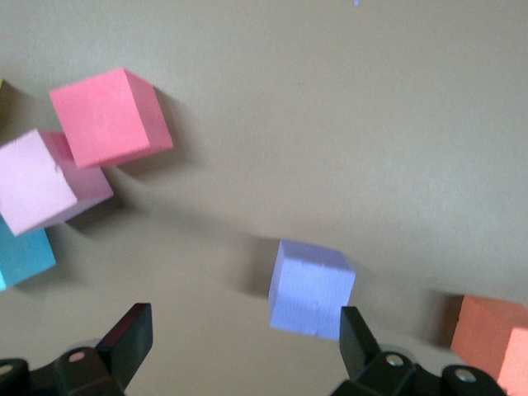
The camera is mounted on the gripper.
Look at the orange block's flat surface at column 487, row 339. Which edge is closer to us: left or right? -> right
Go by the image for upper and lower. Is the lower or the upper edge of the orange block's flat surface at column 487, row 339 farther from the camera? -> upper
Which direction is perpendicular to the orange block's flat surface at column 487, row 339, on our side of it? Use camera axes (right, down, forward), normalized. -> (-0.98, -0.19, 0.05)
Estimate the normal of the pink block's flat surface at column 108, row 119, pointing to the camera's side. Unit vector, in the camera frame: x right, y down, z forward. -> (-0.01, 0.11, -0.99)
